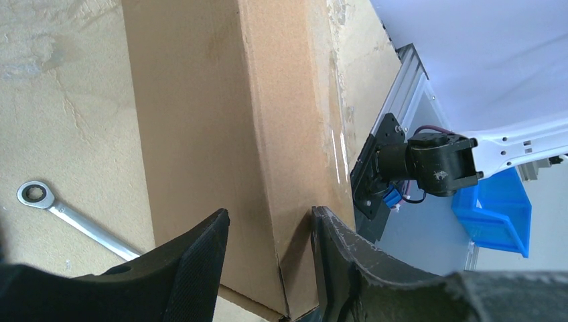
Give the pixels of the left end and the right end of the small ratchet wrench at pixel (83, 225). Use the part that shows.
(21, 185) and (137, 259)
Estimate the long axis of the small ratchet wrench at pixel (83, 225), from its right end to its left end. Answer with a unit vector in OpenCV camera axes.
[-0.58, -0.68, -0.45]
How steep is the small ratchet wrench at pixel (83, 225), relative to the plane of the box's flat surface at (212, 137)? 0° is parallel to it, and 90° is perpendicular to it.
41°
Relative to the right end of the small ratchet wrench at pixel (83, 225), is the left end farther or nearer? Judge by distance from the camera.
nearer
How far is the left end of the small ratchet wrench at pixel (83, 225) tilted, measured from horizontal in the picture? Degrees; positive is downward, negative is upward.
-32
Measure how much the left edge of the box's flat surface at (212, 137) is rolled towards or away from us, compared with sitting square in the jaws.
away from us by 48°
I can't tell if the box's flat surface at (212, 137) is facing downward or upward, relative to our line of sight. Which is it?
downward
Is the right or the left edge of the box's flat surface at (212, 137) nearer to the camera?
the right edge
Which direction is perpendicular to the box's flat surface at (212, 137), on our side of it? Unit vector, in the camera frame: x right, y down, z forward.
[-0.74, 0.12, -0.66]
